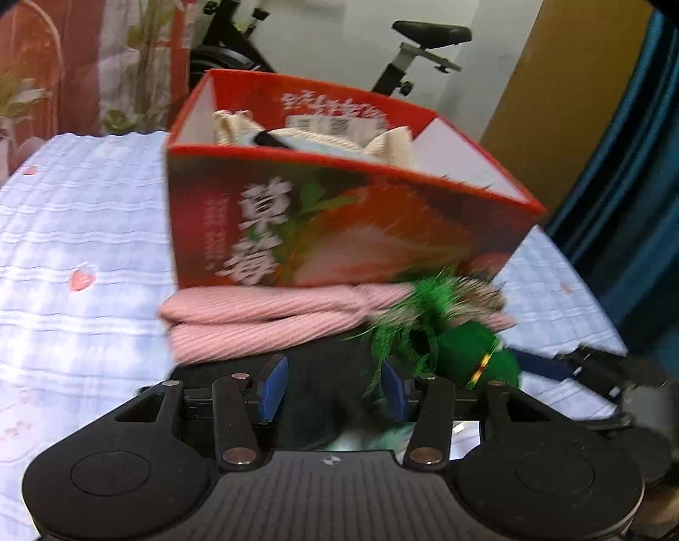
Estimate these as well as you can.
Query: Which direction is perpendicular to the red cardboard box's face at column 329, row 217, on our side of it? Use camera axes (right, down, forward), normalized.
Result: [0.23, 0.73, -0.65]
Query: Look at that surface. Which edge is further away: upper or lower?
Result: Lower
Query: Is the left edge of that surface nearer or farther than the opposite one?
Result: Nearer
